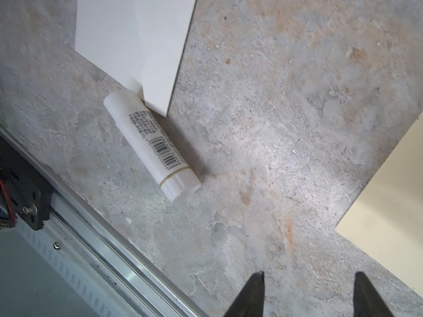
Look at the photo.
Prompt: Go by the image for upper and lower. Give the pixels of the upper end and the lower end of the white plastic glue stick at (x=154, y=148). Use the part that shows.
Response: (x=117, y=90) and (x=185, y=197)

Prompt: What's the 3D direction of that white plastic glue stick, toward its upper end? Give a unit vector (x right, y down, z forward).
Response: [-0.52, -0.81, 0.27]

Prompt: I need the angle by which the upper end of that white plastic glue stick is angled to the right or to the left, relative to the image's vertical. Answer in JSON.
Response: {"direction": "left", "degrees": 32}

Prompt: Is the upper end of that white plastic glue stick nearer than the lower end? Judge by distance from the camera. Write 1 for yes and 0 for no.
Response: 0

